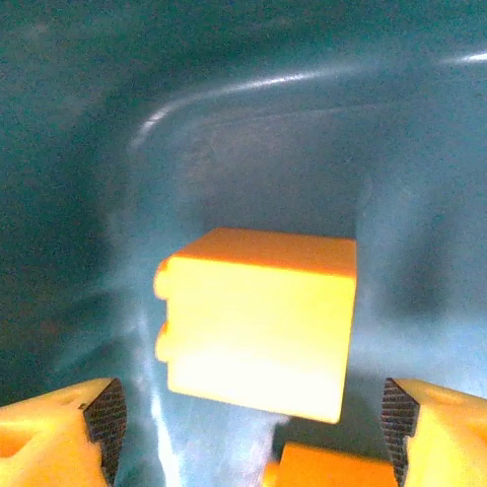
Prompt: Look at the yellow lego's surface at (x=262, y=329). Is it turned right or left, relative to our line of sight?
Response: left

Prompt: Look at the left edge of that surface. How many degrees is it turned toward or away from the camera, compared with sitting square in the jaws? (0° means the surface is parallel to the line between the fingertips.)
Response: away from the camera by 13°

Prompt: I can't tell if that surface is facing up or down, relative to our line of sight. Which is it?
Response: down

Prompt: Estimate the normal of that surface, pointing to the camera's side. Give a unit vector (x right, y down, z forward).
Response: [-0.24, 0.21, -0.95]

